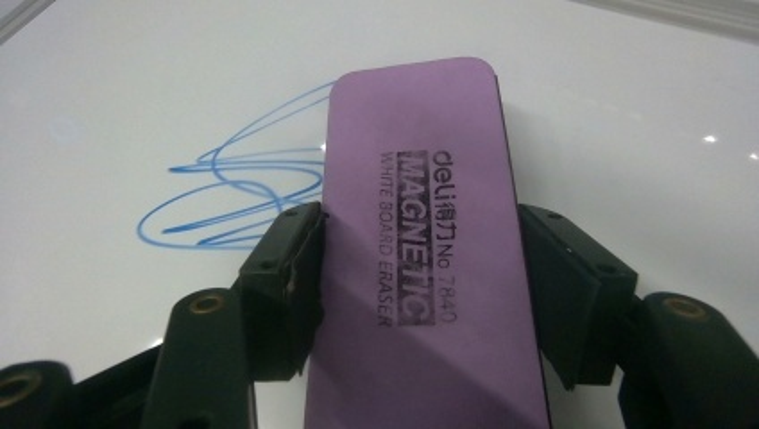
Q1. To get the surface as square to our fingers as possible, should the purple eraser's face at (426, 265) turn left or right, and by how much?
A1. turn it right by 11°

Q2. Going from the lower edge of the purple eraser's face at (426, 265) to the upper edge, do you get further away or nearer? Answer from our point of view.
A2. further away

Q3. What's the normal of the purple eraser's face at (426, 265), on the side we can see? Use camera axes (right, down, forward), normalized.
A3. (-0.15, -0.34, -0.93)

